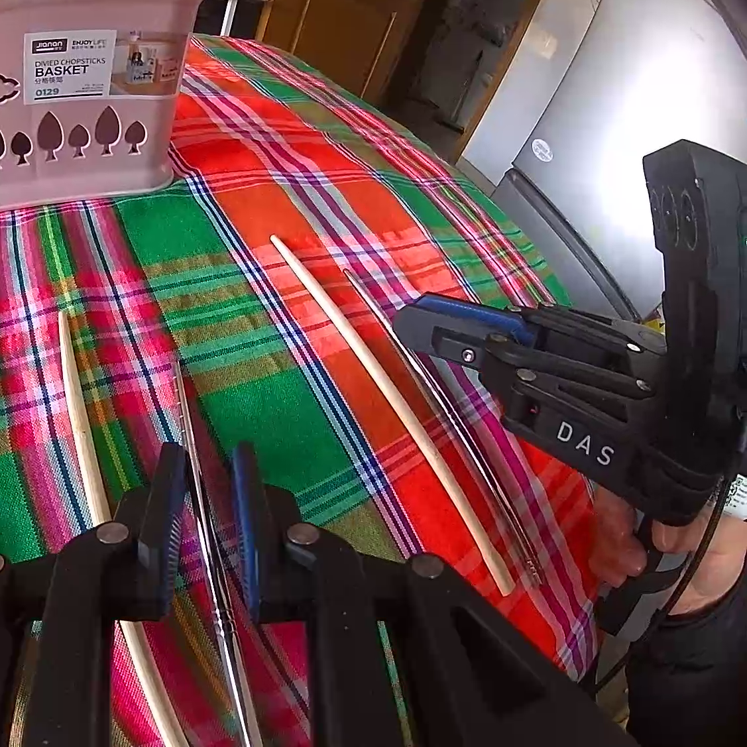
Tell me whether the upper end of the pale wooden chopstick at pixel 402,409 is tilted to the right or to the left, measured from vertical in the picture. to the left
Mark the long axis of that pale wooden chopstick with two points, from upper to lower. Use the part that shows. 271,236 and 510,593
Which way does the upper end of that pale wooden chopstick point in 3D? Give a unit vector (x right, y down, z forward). (-0.59, -0.80, 0.14)
